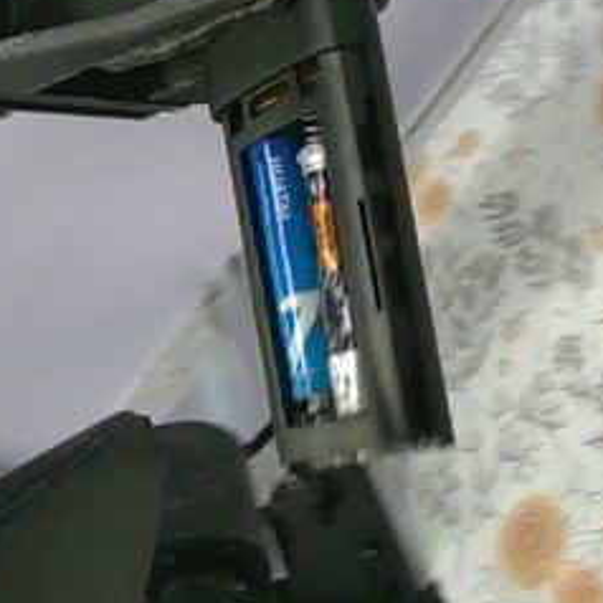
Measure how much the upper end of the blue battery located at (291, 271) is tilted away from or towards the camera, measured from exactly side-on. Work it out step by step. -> Ends: upper (268, 130); lower (314, 411)
Axis, lower to upper (right, down, forward): x=-0.16, y=-0.98, z=0.15
Result: 10 degrees away from the camera
